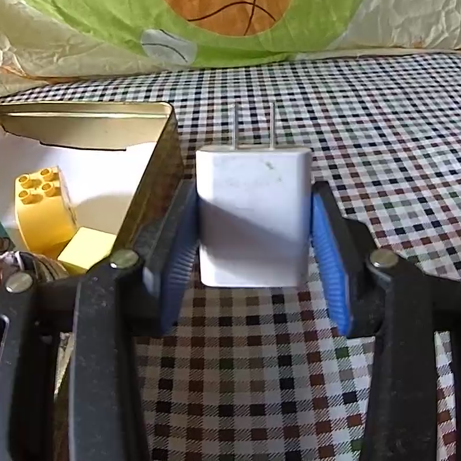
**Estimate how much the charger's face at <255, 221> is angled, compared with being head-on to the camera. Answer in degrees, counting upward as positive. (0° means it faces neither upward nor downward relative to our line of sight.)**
-21

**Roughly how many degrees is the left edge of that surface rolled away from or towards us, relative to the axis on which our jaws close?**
Away by 3°

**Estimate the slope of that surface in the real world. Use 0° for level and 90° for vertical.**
63°

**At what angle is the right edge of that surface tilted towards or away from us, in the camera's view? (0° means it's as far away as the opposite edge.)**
Towards by 2°

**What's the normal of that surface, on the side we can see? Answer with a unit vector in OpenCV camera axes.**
x=-0.10, y=0.37, z=-0.92

